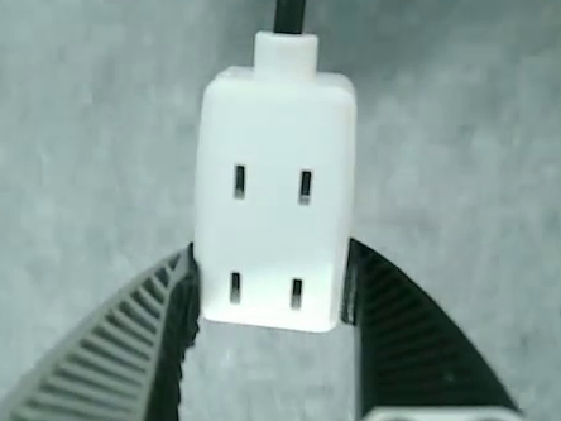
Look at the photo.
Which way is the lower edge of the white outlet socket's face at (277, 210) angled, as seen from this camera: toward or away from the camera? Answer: Away from the camera
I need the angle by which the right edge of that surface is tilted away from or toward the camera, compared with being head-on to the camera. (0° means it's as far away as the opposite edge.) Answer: Toward the camera by 4 deg
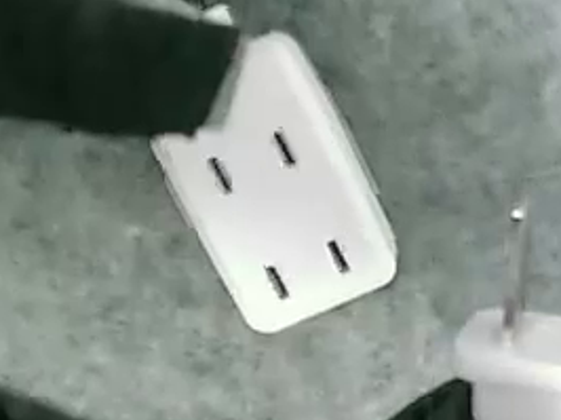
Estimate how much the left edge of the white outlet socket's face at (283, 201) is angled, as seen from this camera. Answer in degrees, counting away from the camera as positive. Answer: 6
